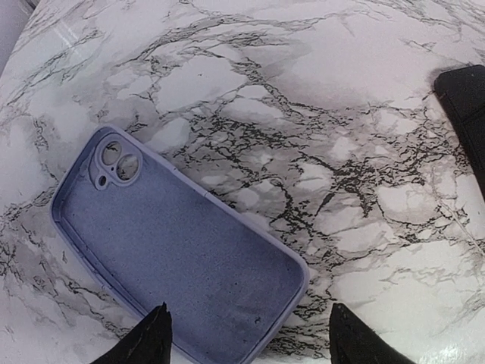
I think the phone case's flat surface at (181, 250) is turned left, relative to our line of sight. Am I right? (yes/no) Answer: Yes.
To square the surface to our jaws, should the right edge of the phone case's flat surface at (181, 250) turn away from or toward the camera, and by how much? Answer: Turn it away from the camera by 5°.
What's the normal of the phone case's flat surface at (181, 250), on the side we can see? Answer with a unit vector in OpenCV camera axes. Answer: x=-0.12, y=-0.22, z=-0.97
